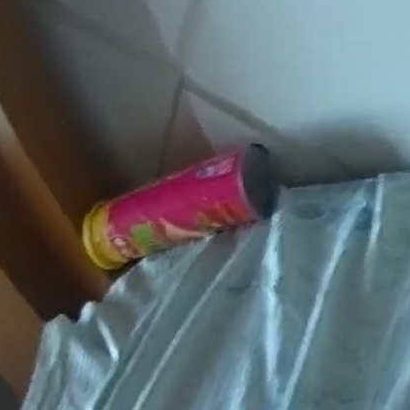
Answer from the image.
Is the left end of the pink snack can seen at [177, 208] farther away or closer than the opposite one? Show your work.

Ends: left [84, 248]; right [274, 174]
Axis, right to left (right, down, forward): [-0.80, 0.24, 0.56]
Result: farther away

